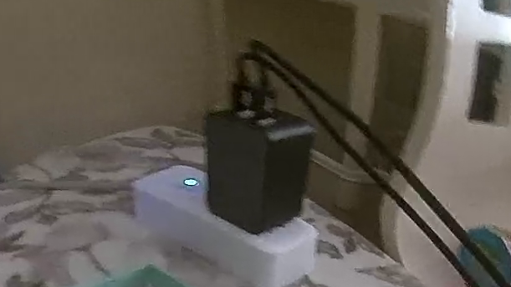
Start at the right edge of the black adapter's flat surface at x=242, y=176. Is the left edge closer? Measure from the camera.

No

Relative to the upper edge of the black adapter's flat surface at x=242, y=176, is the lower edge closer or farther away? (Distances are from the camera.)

Farther away

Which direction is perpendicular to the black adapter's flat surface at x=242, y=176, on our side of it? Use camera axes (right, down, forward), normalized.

(-0.63, 0.24, -0.74)

